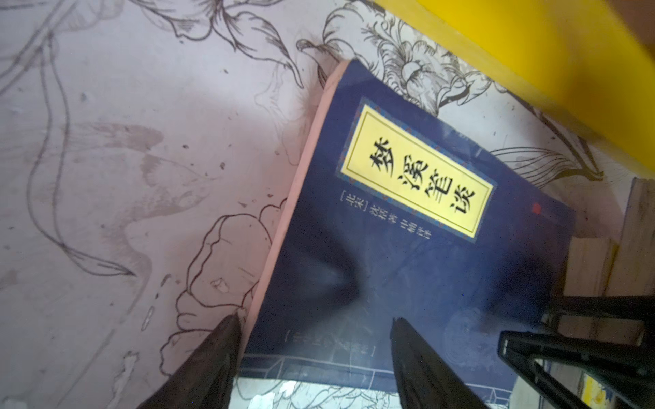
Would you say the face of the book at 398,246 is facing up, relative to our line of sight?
no
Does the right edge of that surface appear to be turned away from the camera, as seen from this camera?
yes
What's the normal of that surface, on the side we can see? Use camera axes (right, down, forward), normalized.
(0.37, 0.11, -0.92)
